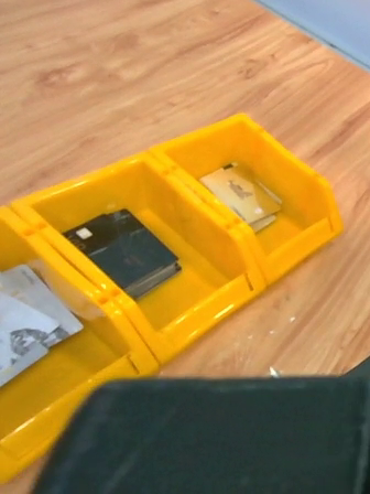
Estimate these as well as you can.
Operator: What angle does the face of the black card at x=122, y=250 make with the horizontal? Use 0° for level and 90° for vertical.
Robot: 2°
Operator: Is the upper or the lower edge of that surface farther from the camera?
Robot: Upper
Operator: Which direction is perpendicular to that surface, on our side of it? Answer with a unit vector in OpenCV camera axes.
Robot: (0.01, -0.59, -0.80)
